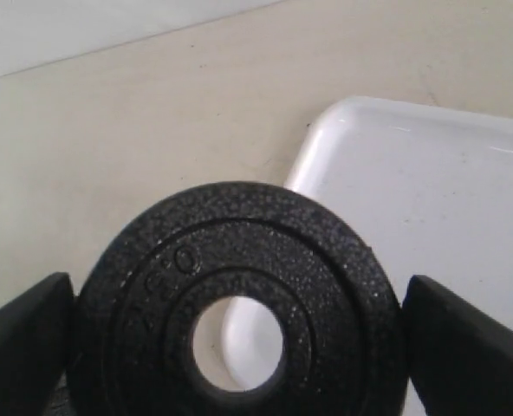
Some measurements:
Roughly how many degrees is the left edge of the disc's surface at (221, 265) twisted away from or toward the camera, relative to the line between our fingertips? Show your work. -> Normal (right, down, forward): x=0.01, y=-0.17, z=-0.99
Line between the fingertips: x=1.00, y=0.02, z=0.05
Result: 2° away
